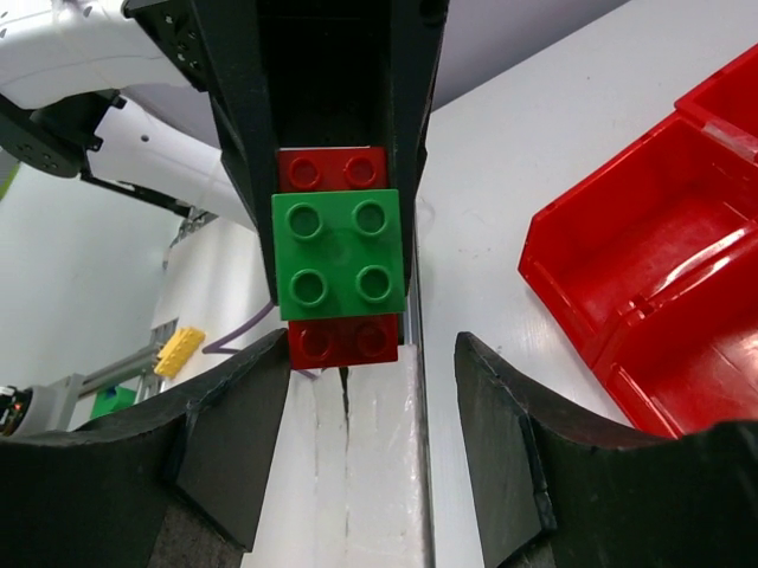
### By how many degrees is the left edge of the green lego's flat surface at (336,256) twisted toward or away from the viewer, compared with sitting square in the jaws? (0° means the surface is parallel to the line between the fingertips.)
toward by 4°

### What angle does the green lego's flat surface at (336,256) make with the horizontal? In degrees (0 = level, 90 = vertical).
49°

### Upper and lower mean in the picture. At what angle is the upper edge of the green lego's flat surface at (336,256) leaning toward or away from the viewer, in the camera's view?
away by 3°

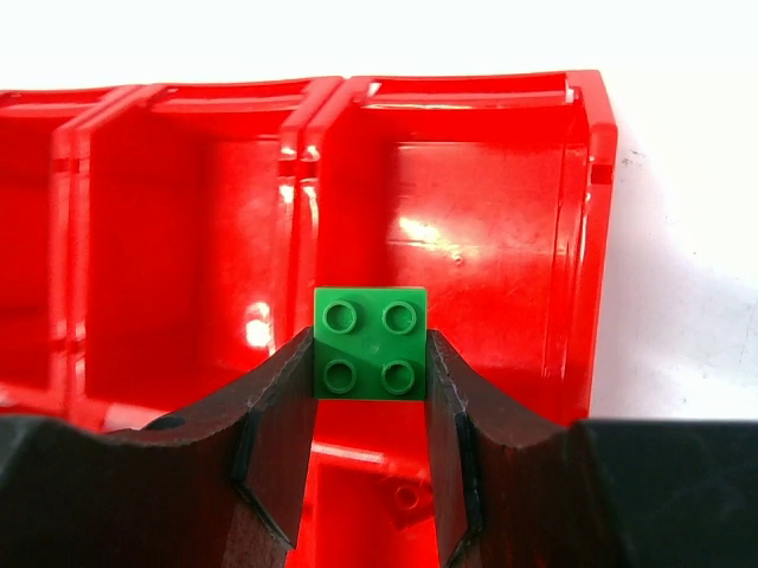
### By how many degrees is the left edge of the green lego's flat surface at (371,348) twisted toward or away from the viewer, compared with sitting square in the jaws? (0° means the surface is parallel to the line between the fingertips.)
0°

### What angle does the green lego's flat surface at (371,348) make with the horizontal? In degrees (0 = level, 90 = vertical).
17°

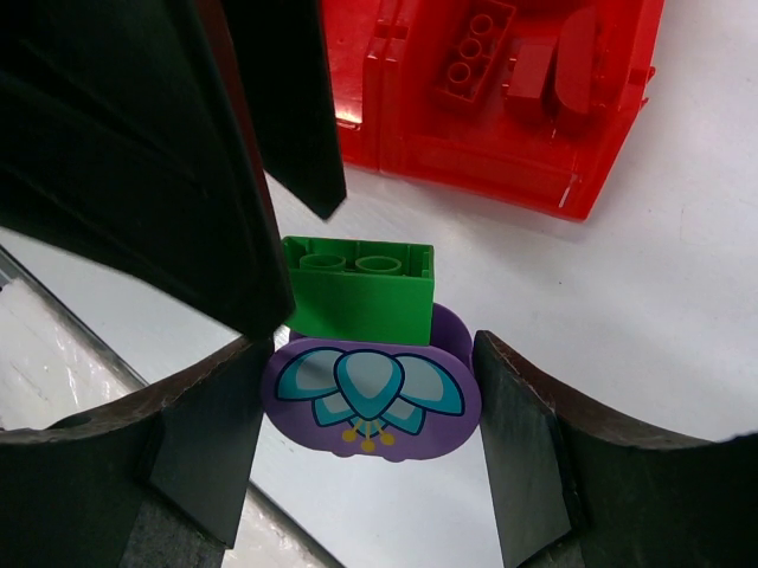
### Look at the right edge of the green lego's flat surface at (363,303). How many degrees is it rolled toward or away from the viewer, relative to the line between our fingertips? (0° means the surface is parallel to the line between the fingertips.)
toward by 6°

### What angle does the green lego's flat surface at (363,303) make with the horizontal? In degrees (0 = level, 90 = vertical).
27°

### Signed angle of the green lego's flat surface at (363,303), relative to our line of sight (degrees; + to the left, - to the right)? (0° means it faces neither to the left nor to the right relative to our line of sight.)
11

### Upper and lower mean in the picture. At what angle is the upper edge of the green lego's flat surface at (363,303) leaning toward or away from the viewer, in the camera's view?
toward by 25°

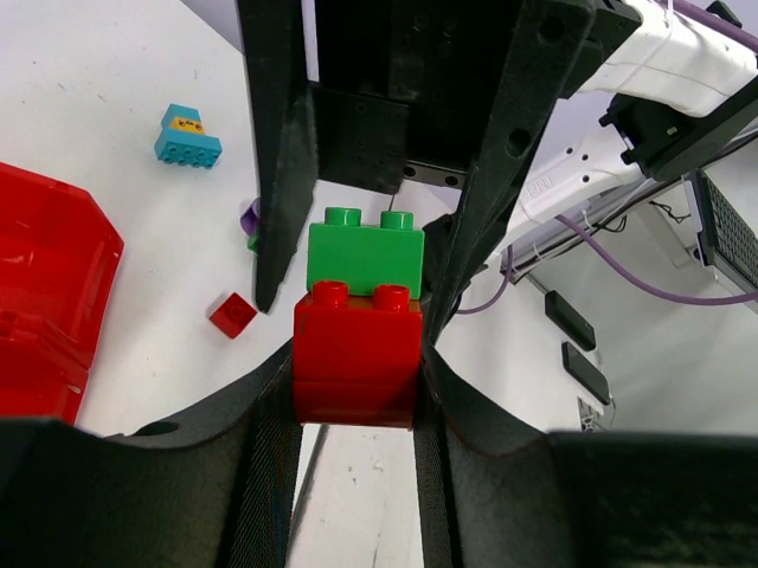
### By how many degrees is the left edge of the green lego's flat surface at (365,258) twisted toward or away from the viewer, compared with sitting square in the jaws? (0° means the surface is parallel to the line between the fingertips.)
toward by 4°

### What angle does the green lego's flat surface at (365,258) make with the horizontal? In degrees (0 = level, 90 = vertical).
54°

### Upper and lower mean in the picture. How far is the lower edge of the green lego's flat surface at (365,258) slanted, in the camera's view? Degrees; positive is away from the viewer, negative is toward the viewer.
3

